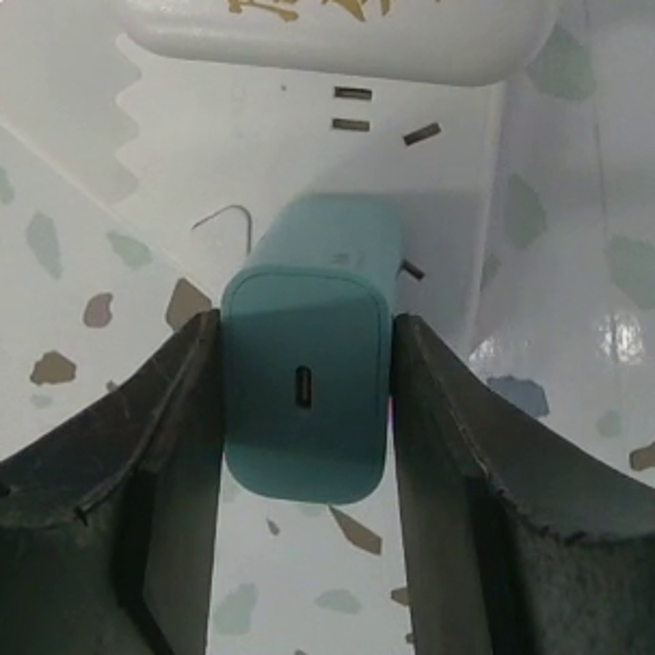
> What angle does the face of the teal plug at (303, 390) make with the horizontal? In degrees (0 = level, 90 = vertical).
15°
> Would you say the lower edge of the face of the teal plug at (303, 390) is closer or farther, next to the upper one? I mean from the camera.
Farther
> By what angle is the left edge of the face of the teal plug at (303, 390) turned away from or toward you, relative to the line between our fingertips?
7° away from me
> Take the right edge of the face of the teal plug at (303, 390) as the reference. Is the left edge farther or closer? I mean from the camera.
Farther
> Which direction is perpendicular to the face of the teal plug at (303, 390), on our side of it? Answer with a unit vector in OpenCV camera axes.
[-0.11, 0.45, -0.89]
